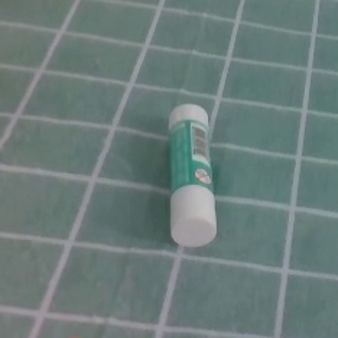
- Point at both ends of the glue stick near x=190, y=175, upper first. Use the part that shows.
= x=186, y=104 and x=193, y=246
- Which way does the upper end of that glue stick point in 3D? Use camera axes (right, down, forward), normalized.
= x=-0.01, y=-0.67, z=0.74
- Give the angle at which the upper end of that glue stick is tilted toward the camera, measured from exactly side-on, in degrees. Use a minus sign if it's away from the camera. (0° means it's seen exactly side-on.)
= -48
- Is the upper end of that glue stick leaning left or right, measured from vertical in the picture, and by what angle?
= 3 degrees left.
